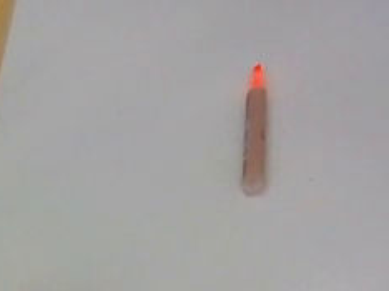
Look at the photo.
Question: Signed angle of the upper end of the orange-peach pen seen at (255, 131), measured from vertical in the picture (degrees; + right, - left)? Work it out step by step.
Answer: Ends: upper (258, 64); lower (253, 194)
Result: 2

